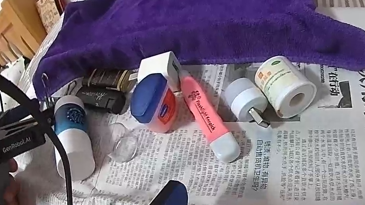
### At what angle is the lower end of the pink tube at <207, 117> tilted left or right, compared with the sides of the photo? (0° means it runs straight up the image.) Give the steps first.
Ends: lower <233, 160>; upper <182, 72>
Result: Right by 30 degrees

